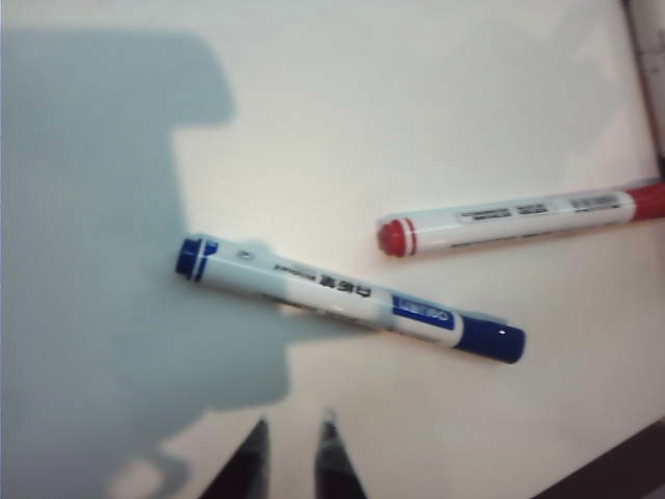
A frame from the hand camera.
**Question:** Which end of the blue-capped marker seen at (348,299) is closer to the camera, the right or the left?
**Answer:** Left

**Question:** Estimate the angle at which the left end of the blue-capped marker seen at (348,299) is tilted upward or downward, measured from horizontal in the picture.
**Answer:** 16 degrees up

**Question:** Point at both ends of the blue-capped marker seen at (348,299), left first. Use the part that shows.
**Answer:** (180,252) and (523,350)

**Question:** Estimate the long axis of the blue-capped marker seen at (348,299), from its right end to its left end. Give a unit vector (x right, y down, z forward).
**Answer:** (-0.91, -0.29, -0.28)

